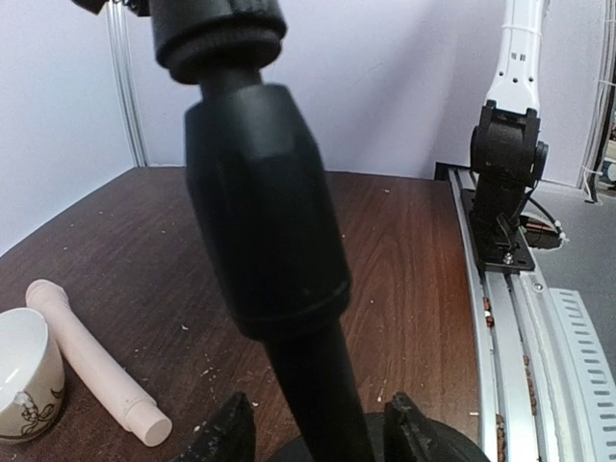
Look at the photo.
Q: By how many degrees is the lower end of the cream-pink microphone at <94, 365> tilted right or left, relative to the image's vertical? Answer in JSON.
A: {"direction": "right", "degrees": 39}
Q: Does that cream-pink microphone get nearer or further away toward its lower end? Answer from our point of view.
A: nearer
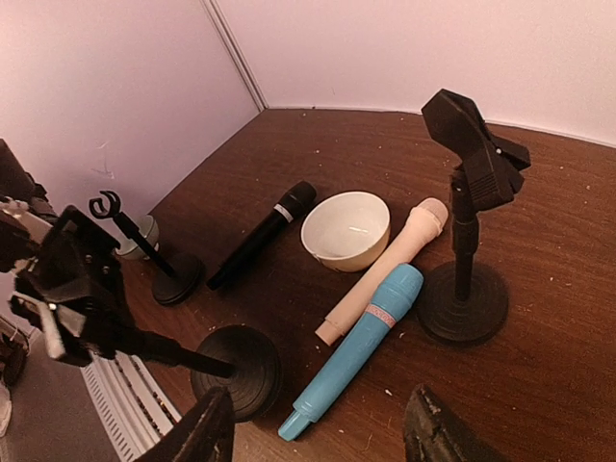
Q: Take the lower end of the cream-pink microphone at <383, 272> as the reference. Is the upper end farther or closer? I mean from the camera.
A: farther
